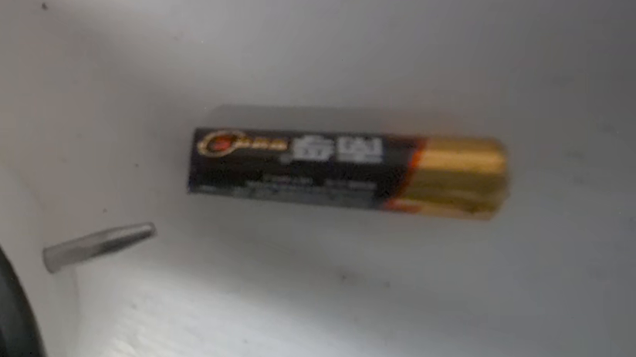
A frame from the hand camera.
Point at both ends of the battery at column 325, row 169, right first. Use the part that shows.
column 508, row 181 and column 189, row 159
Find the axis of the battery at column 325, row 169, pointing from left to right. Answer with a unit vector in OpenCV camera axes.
x=0.99, y=0.09, z=0.12
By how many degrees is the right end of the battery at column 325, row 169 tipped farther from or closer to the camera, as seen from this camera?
8 degrees farther from the camera
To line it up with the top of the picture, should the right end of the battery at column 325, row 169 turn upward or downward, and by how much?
Turn it 4 degrees upward
